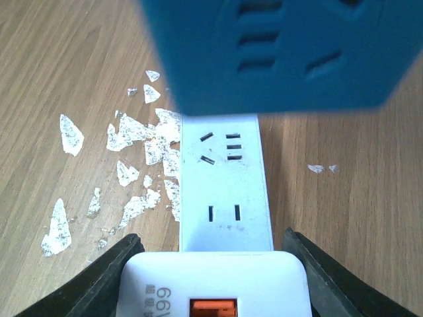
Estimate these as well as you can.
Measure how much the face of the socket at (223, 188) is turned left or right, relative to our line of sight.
1° left

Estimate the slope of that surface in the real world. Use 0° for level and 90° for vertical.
1°

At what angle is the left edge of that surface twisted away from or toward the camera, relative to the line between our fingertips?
3° away from the camera

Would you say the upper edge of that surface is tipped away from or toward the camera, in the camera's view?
away from the camera

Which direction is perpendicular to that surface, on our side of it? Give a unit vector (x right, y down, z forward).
[-0.06, -0.38, -0.92]

